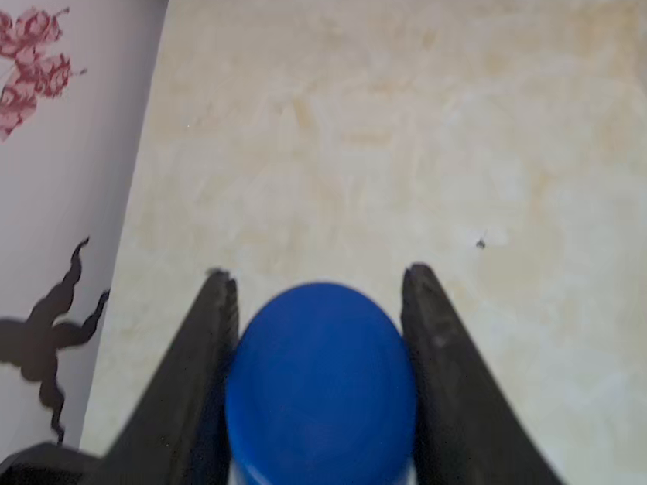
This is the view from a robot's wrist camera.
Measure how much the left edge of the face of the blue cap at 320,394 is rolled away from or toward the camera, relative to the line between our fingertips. 3 degrees away from the camera
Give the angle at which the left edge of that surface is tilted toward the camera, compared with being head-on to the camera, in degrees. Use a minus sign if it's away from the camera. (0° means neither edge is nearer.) -3
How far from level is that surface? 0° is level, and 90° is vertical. 43 degrees
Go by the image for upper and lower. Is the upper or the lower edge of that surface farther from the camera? the upper edge
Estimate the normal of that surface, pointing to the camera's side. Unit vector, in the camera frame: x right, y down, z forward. (-0.04, -0.45, -0.89)
